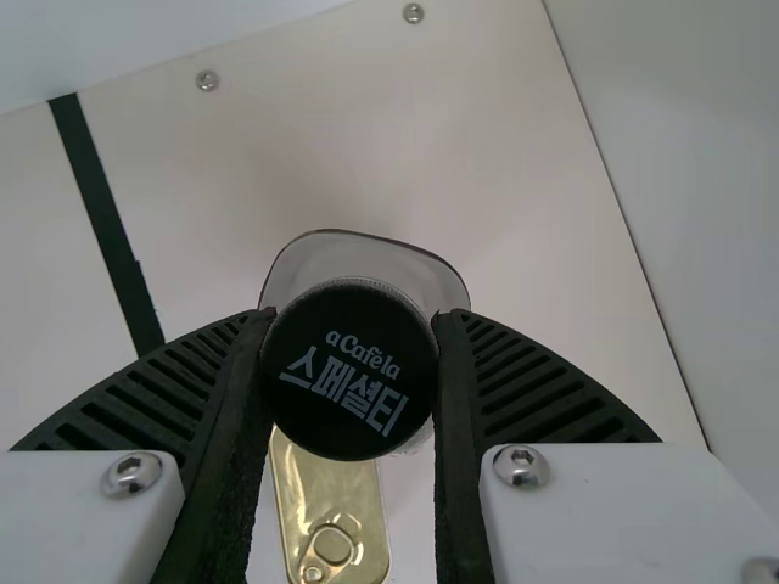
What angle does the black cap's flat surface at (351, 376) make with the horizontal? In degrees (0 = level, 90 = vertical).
7°

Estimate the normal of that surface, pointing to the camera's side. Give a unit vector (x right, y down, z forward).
x=-0.01, y=0.06, z=-1.00

